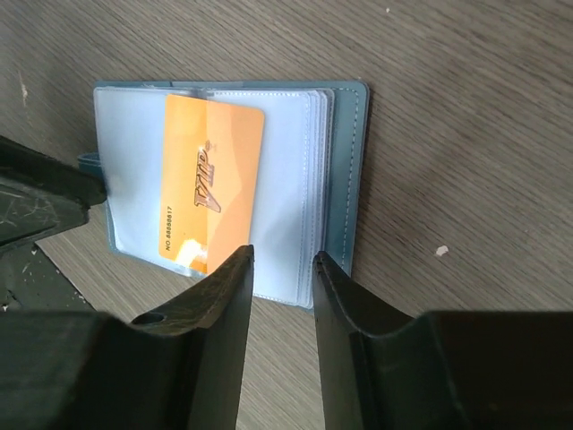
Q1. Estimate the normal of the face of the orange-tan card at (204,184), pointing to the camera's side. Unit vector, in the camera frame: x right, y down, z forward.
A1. [-0.42, 0.23, -0.88]

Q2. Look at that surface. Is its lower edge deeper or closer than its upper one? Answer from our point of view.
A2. deeper

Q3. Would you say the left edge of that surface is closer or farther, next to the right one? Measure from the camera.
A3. farther

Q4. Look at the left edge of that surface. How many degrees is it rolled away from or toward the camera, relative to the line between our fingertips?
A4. 25° away

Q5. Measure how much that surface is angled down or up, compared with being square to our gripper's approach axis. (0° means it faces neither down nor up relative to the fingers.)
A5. 35° up

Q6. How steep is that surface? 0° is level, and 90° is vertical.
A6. 2°

